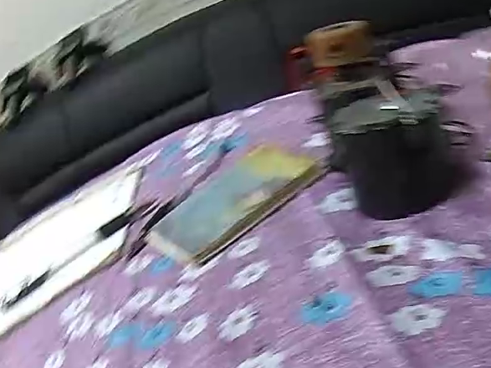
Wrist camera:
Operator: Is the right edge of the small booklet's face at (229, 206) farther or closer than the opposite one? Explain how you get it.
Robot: Normal (right, down, forward): [-0.39, -0.82, -0.43]
Result: Closer
